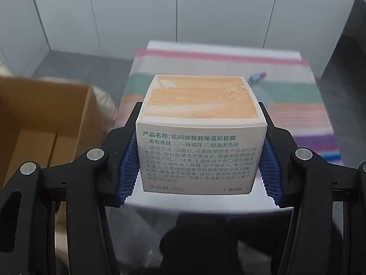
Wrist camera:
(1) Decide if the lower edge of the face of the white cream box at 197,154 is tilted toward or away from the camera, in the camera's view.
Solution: away
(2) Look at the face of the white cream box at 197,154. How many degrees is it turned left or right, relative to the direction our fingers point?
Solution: right by 1°
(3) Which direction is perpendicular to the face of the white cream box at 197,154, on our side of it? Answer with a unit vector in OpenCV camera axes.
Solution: x=-0.02, y=0.53, z=-0.85
